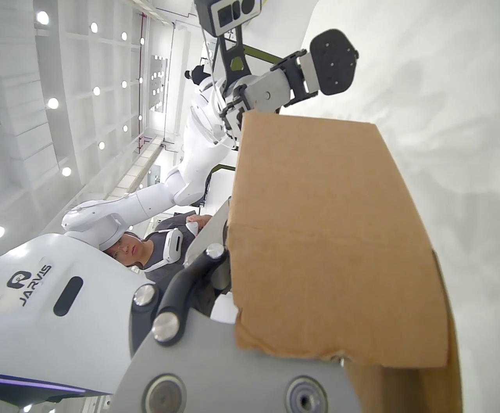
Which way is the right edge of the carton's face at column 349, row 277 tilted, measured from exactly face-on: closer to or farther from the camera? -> farther
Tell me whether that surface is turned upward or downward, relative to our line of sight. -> up
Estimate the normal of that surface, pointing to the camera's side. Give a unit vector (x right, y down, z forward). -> x=0.09, y=-0.47, z=-0.88
